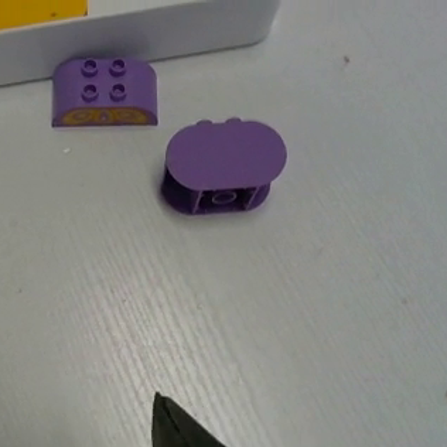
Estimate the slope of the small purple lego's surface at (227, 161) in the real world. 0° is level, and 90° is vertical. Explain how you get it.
Normal (right, down, forward): x=0.19, y=-0.40, z=-0.90
Up: x=0.19, y=-0.41, z=-0.89
Result: 1°
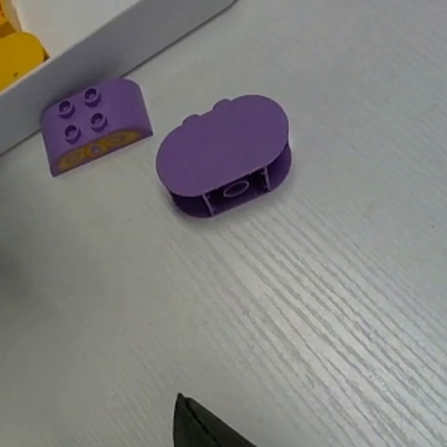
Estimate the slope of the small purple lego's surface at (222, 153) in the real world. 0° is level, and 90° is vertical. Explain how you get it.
Normal (right, down, forward): x=-0.16, y=-0.32, z=-0.93
Up: x=-0.15, y=-0.33, z=-0.93
Result: 1°
